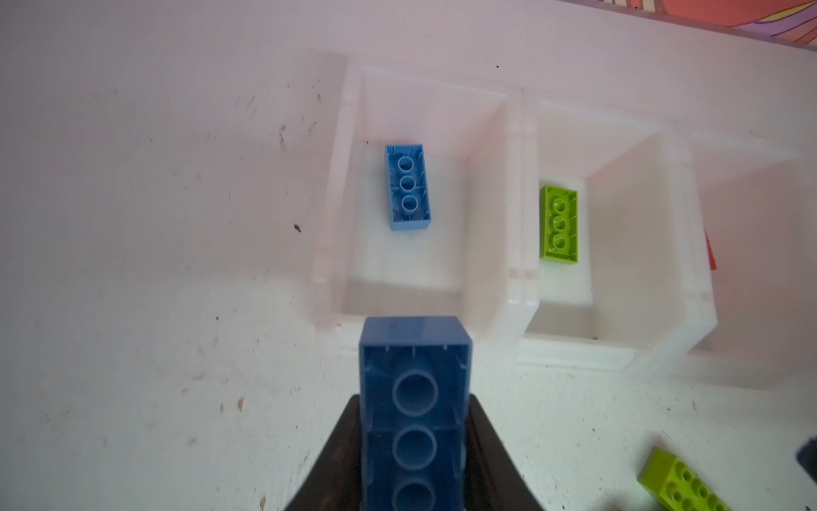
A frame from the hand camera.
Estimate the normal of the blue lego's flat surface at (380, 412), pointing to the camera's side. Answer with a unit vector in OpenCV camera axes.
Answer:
(0.07, 0.09, -0.99)
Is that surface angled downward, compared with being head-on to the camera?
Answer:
yes
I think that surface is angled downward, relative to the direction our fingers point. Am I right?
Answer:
no
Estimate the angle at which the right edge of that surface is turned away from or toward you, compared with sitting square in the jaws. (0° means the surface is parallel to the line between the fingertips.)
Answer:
4° away from me
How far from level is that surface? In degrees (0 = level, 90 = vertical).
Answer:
17°
